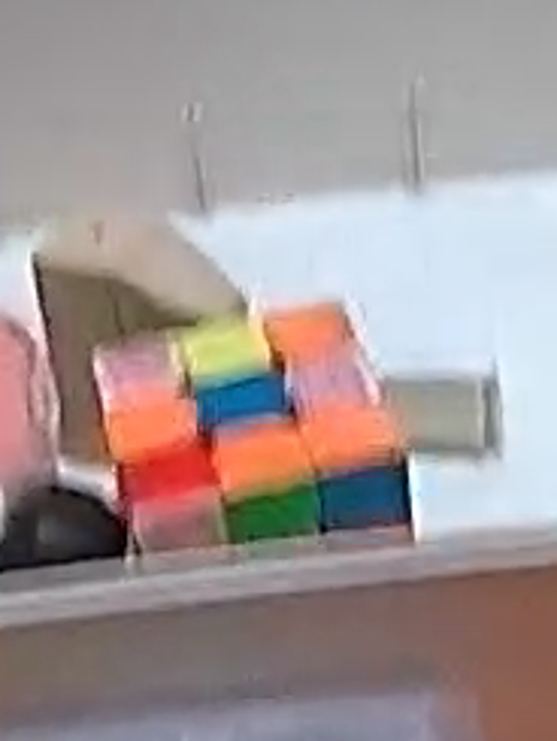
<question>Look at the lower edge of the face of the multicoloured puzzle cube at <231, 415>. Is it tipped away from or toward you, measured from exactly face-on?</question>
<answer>Toward.</answer>
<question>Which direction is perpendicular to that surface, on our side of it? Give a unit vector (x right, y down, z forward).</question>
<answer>(-0.11, -0.79, -0.60)</answer>
